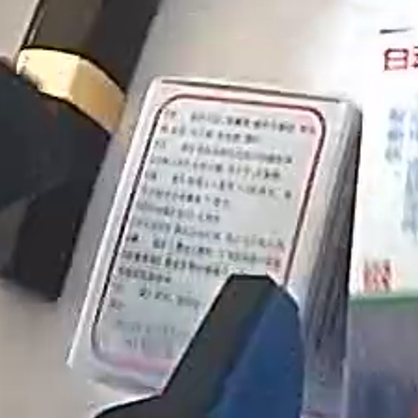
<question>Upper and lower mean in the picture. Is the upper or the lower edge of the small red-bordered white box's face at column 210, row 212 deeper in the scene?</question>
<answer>Upper.</answer>
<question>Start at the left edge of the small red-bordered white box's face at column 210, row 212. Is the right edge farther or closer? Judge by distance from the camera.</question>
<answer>Closer.</answer>
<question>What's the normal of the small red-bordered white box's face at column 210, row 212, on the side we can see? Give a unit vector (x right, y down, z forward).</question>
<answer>[-0.47, -0.32, -0.82]</answer>
